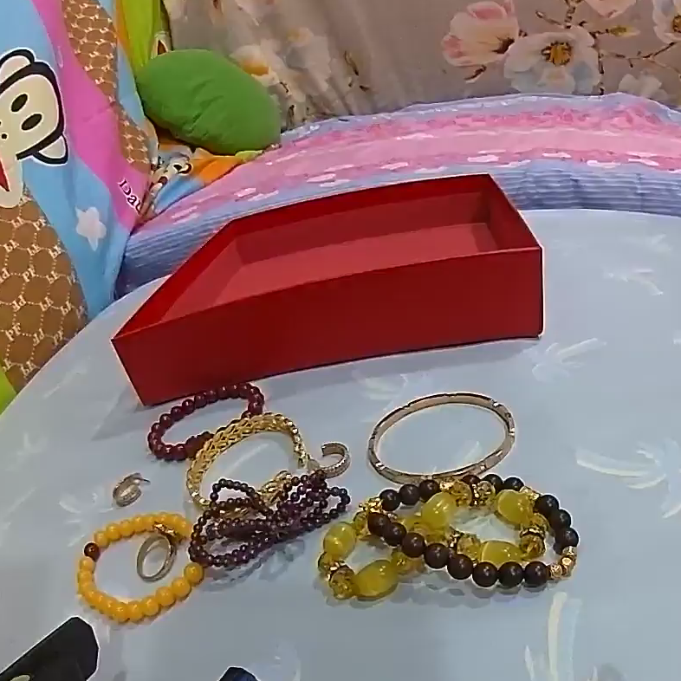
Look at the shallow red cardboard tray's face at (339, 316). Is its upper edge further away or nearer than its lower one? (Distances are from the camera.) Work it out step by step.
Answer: Normal (right, down, forward): [-0.09, 0.49, -0.87]
Result: Nearer.
